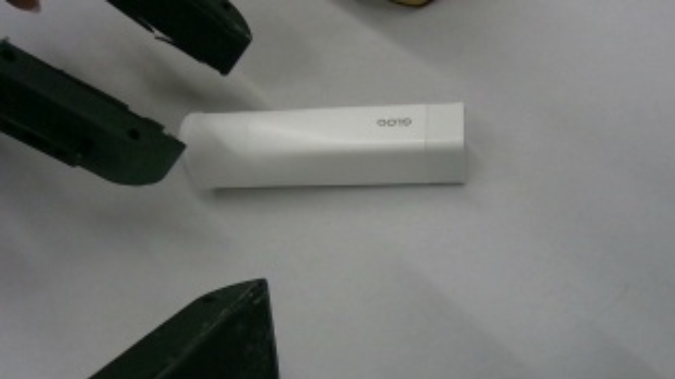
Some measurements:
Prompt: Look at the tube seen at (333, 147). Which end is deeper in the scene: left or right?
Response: the left end

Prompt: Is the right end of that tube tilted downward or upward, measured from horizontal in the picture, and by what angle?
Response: 3 deg upward

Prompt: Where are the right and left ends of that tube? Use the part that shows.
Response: (466, 140) and (182, 155)

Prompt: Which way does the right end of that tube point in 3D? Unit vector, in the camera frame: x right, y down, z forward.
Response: [0.97, -0.06, -0.25]

